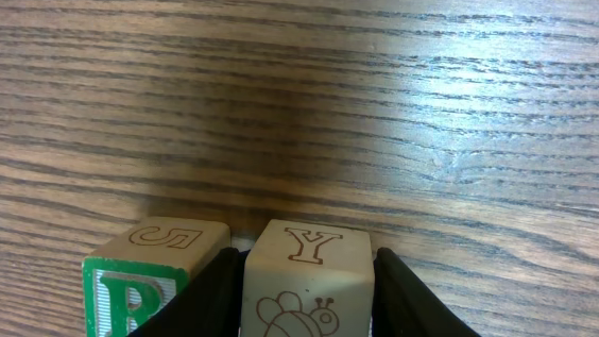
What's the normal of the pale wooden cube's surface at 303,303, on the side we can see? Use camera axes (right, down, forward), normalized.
[-0.11, 0.17, -0.98]
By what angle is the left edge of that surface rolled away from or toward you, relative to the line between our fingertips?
6° away from me
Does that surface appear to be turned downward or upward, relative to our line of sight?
Downward
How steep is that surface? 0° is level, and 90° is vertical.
3°
